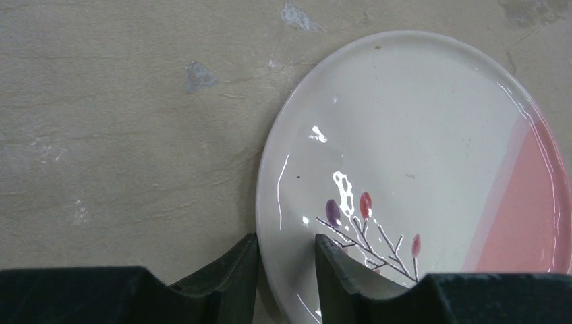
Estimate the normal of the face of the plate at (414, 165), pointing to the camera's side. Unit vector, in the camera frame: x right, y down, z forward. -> (0.21, -0.07, -0.98)
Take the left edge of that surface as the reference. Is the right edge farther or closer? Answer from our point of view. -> farther
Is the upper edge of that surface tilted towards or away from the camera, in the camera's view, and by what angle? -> away by 4°
